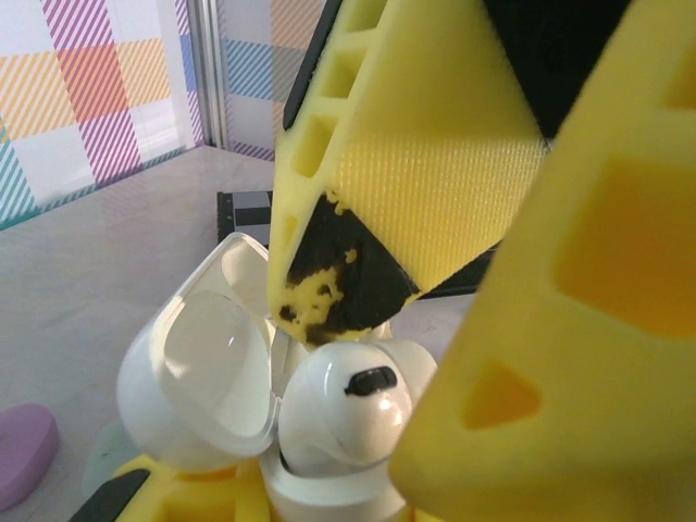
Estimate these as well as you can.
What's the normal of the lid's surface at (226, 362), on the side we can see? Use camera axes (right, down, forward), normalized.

x=0.67, y=-0.71, z=-0.23

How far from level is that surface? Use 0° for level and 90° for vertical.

41 degrees

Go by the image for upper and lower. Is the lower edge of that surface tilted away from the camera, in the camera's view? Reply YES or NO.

NO

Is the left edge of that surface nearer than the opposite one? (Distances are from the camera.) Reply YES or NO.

YES

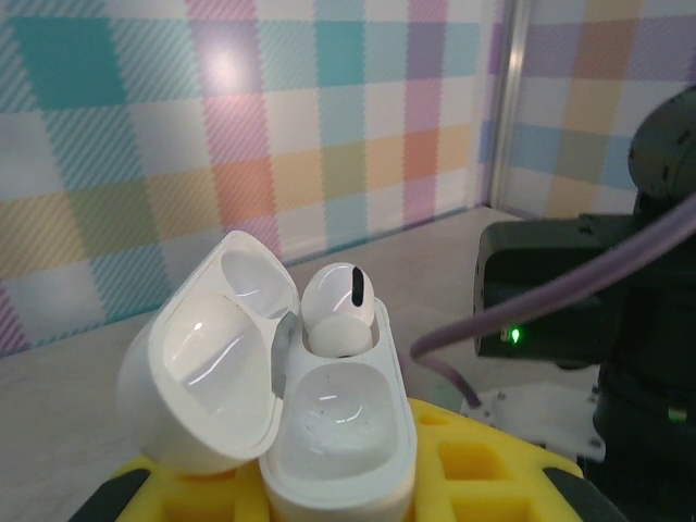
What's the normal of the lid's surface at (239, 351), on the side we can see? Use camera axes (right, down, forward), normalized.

x=0.73, y=-0.63, z=-0.27

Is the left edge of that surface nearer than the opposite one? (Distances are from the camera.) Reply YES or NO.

YES

